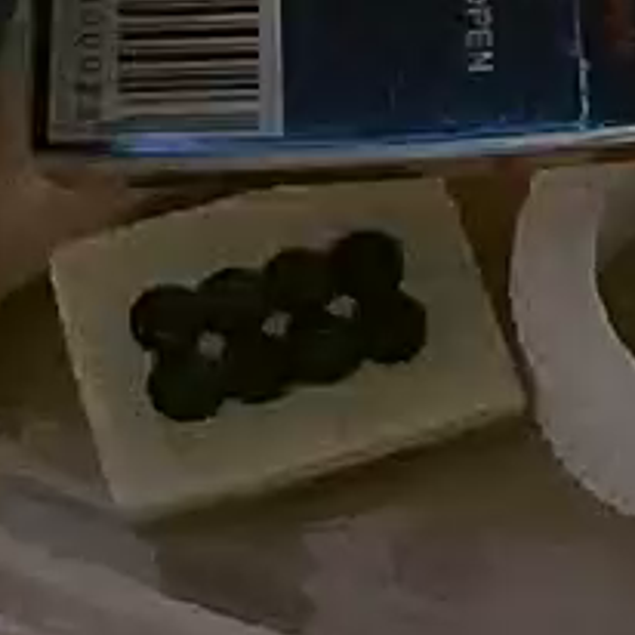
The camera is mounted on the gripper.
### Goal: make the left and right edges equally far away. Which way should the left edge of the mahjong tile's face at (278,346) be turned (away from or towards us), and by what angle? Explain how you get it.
Normal (right, down, forward): (-0.11, -0.14, -0.98)
Result: turn it 8° towards us

